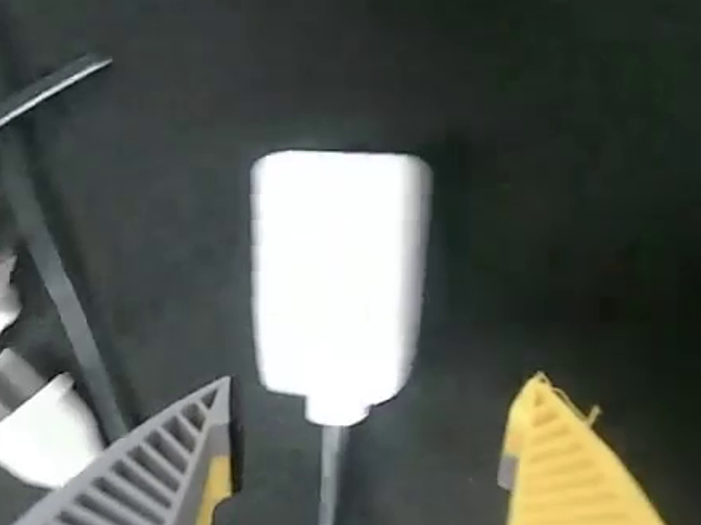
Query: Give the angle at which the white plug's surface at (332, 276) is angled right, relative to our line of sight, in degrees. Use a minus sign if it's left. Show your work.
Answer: Normal (right, down, forward): (-0.20, 0.09, -0.97)
Result: -13
